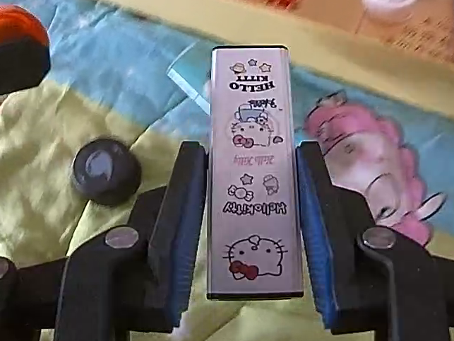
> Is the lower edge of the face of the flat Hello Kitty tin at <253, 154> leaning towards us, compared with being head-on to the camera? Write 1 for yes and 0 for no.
1
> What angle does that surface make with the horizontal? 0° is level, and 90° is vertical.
6°.
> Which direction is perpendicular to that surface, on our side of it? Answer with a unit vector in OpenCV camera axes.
x=-0.04, y=-0.35, z=-0.94
